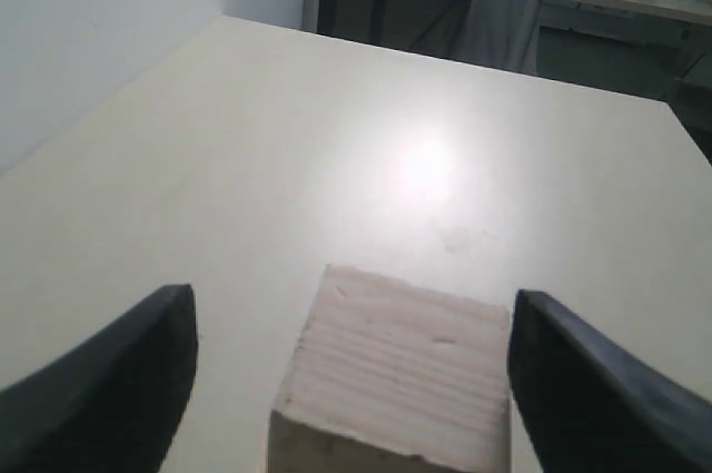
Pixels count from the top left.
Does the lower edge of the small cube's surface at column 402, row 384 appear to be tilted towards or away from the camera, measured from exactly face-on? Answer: towards the camera
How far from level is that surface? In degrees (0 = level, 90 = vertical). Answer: 4°
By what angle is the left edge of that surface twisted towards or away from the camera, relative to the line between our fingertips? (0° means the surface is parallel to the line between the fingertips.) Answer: towards the camera by 3°
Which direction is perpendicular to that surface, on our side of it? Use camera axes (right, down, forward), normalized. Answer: [0.06, -0.76, -0.65]
